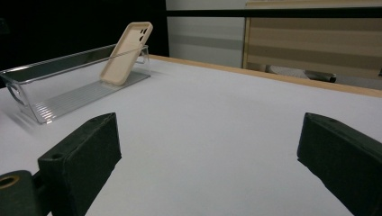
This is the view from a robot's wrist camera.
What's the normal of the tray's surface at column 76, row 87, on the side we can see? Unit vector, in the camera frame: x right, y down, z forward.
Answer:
(0.84, 0.24, -0.48)
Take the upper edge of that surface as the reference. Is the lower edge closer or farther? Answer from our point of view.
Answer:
Farther
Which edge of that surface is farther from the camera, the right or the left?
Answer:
Right
